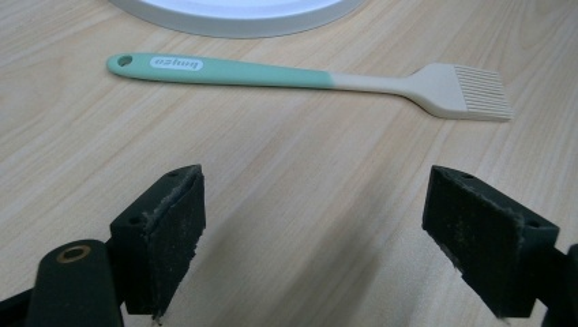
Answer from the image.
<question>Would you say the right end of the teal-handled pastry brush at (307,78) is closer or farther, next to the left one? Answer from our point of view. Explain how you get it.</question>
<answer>Ends: right (518,97); left (106,62)
Axis, left to right (right, down, forward): (1.00, 0.06, 0.08)
Result: Farther.</answer>
